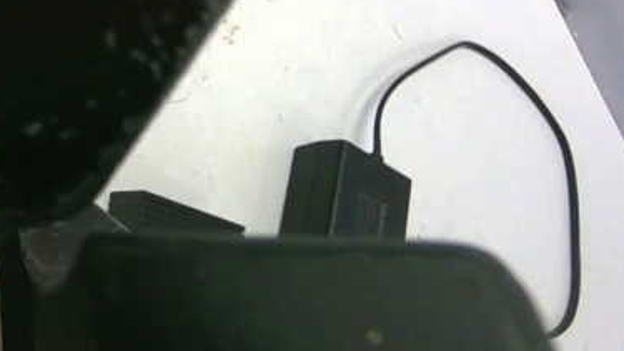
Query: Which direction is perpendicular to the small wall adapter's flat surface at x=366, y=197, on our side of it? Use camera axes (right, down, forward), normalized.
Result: [0.74, -0.10, -0.66]
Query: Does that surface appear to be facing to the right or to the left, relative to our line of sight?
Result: right
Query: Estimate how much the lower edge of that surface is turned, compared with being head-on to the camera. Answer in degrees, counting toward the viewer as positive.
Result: 7
